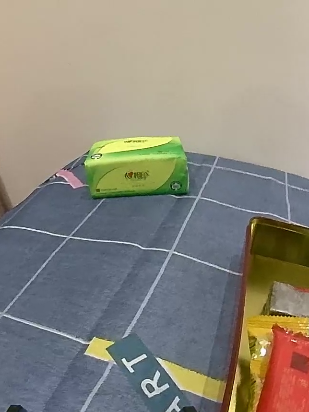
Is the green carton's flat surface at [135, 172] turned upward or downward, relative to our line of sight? downward
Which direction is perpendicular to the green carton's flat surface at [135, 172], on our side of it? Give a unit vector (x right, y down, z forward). (0.01, 0.48, -0.88)
